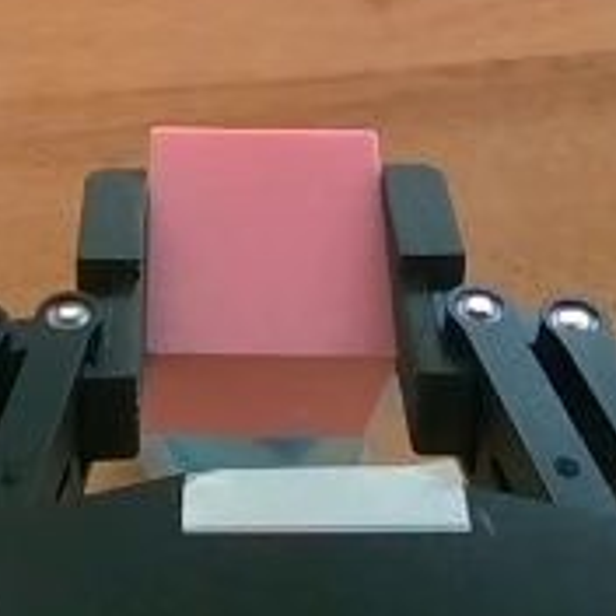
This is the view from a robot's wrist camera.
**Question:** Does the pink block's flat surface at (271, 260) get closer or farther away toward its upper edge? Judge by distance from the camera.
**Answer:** Farther away

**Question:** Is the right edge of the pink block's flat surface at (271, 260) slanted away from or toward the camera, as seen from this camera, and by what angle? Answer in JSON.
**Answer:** {"direction": "away", "degrees": 2}

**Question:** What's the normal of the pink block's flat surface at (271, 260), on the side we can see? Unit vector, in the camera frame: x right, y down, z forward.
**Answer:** x=0.06, y=-0.44, z=-0.89

